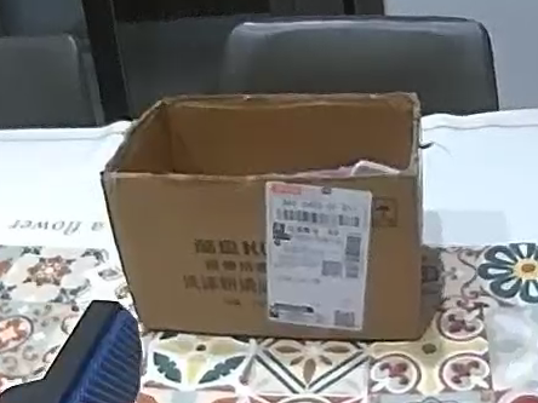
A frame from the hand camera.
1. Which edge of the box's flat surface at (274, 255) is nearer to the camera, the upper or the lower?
upper
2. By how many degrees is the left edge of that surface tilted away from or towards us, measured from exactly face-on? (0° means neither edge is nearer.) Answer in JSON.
{"direction": "away", "degrees": 14}
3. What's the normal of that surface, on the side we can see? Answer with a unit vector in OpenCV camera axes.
(-0.20, 0.52, -0.83)
